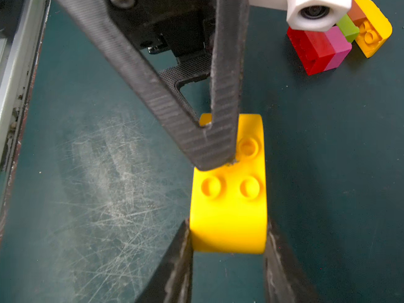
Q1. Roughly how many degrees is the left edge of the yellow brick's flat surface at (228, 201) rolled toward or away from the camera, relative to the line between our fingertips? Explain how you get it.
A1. Normal (right, down, forward): (-0.12, -0.11, -0.99)
Line between the fingertips: (1.00, 0.02, -0.09)
Result: 2° away

